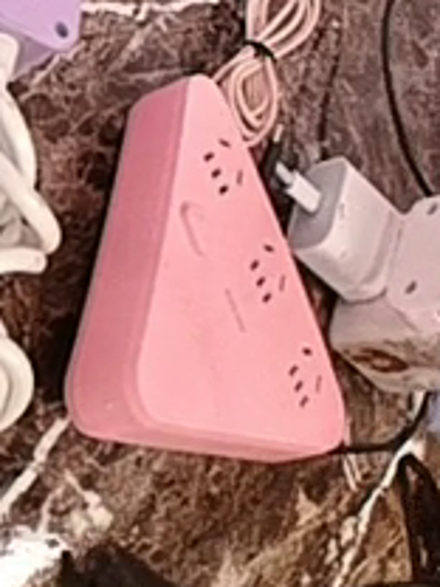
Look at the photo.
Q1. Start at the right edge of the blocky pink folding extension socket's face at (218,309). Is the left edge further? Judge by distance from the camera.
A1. No.

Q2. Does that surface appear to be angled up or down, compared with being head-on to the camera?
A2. Up.

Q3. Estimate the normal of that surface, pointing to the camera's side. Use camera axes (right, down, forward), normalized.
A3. (0.81, -0.20, -0.55)

